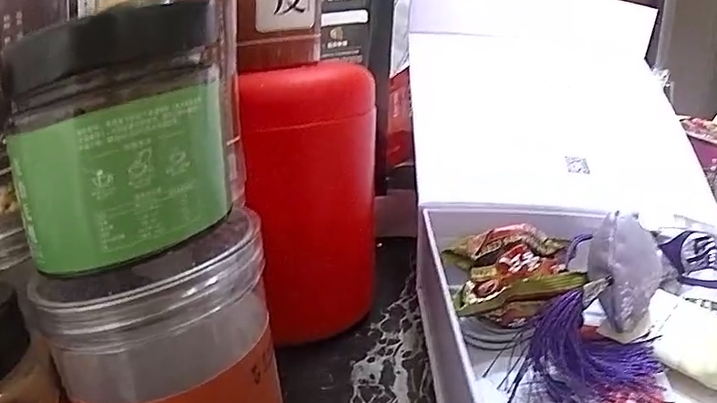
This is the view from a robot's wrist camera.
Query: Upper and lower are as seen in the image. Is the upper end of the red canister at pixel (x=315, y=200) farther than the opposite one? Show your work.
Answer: Ends: upper (x=309, y=62); lower (x=327, y=339)
Axis, lower to upper (right, down, forward): [-0.05, -0.96, -0.28]
Result: Nope
